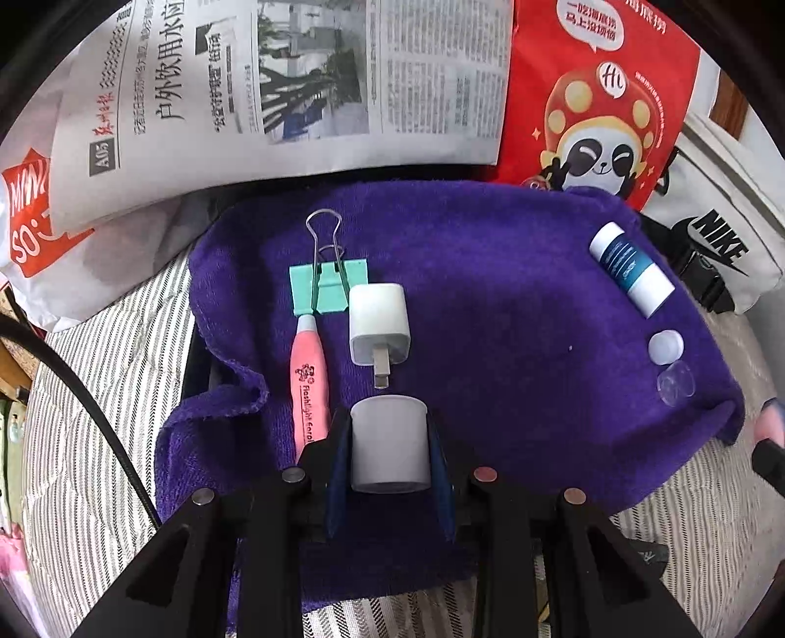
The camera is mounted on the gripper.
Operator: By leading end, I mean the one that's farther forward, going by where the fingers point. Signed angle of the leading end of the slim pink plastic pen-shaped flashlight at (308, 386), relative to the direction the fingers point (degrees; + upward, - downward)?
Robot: 43
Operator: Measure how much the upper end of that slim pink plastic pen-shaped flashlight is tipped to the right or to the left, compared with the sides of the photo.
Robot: Left by 2 degrees.
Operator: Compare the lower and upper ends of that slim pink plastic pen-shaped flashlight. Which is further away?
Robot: Upper.
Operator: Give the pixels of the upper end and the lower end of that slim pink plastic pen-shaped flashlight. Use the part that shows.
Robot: (307, 315) and (313, 456)
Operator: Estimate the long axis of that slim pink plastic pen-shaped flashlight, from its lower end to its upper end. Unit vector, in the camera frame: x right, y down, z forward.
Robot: (-0.16, -0.80, 0.58)
